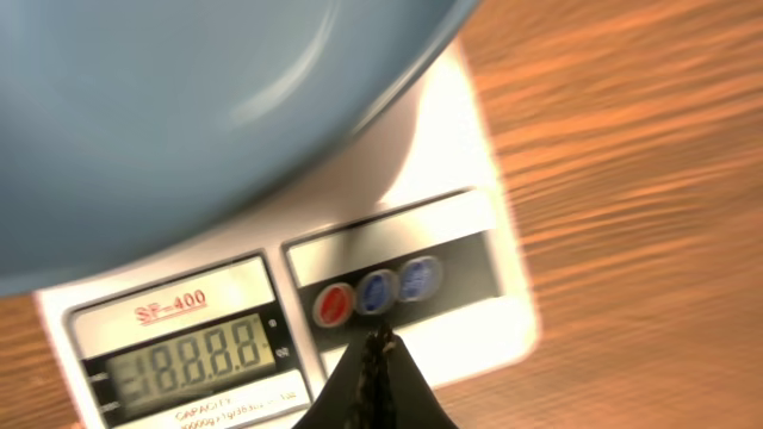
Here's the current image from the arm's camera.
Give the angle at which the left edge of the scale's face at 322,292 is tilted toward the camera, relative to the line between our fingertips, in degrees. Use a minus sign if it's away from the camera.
3
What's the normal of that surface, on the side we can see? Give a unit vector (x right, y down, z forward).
(0.05, 0.05, -1.00)
